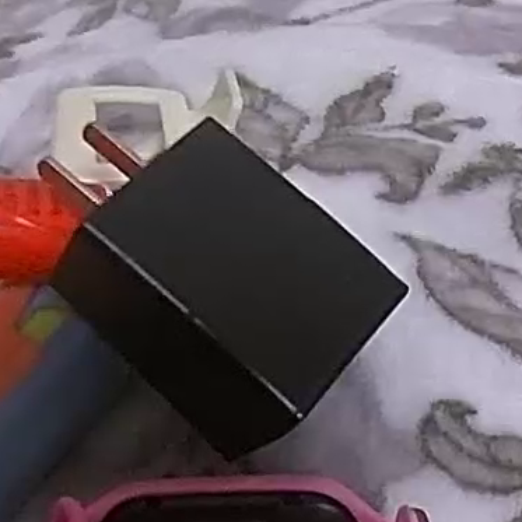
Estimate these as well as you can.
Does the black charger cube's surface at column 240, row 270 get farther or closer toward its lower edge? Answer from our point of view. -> closer
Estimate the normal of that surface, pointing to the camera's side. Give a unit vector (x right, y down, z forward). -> [0.37, -0.47, -0.80]
